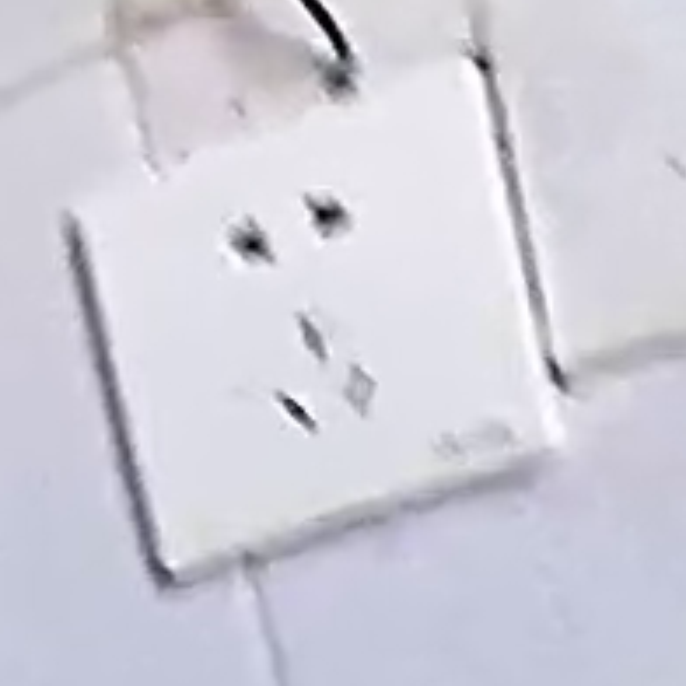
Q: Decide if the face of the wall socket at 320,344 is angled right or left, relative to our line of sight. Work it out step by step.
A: Normal (right, down, forward): x=-0.41, y=-0.04, z=-0.91
Result: left
